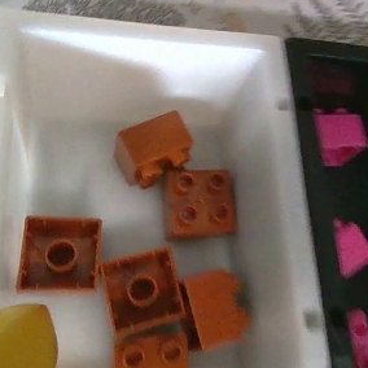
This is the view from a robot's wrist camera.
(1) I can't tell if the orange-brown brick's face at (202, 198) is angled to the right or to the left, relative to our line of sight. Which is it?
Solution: Right
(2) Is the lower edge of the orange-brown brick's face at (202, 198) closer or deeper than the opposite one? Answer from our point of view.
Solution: Closer
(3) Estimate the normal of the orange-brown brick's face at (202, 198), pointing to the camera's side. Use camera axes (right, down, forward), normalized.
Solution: (0.15, -0.33, -0.93)
